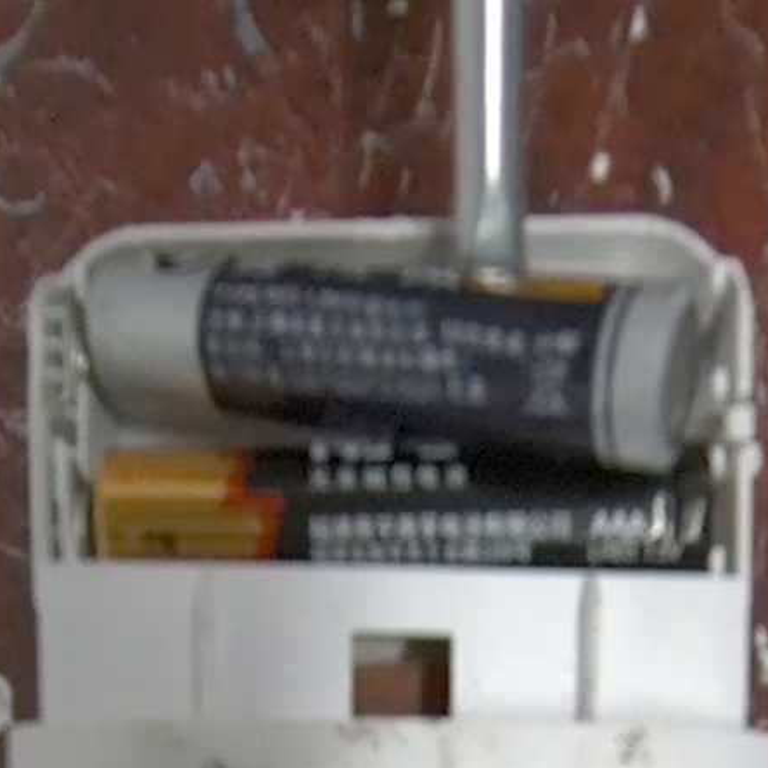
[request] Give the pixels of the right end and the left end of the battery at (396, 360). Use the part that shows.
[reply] (700, 386) and (85, 335)
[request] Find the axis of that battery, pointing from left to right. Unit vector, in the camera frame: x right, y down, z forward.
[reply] [0.98, 0.06, -0.21]
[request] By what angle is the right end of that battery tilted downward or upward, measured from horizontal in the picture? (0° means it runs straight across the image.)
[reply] 5 degrees down
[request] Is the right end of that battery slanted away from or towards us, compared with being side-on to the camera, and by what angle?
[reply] 12 degrees towards
